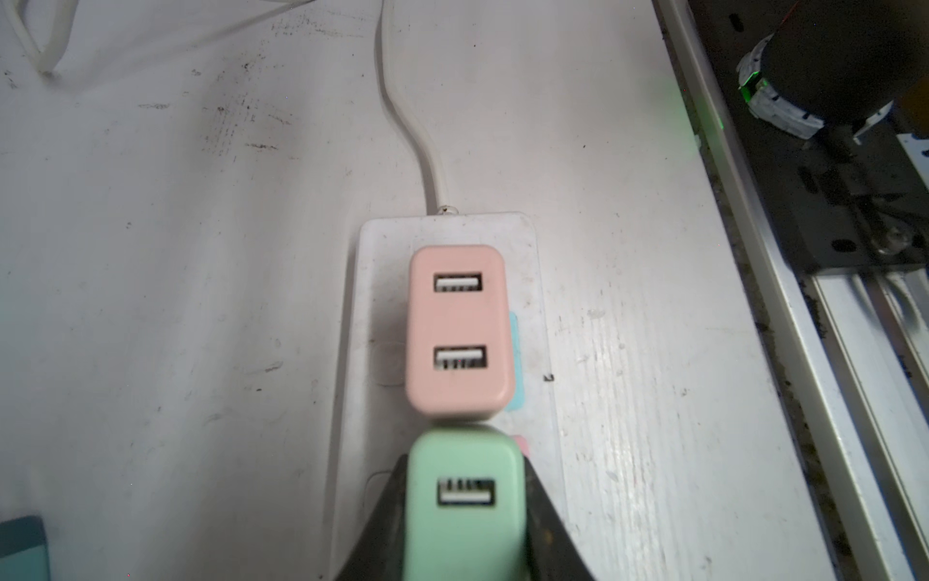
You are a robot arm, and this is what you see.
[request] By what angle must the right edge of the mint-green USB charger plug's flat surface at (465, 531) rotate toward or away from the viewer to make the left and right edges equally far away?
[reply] turn it 1° toward the viewer
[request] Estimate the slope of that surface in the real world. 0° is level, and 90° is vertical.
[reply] 4°
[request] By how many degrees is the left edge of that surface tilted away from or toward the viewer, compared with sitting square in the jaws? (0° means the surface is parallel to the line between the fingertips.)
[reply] 0°
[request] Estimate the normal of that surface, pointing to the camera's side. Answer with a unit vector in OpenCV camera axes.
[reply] [0.01, -0.28, -0.96]
